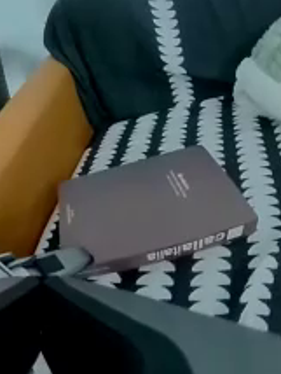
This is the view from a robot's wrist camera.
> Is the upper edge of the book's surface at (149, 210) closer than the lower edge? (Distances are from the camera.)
No
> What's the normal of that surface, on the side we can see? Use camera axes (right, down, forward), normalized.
x=-0.18, y=-0.66, z=-0.73
